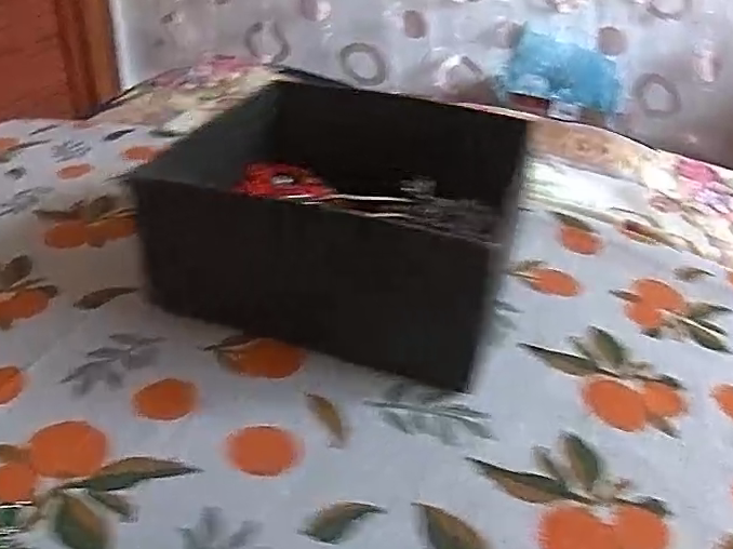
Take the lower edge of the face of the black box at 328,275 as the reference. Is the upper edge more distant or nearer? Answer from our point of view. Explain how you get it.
Normal (right, down, forward): (-0.32, 0.50, -0.81)
Result: Nearer
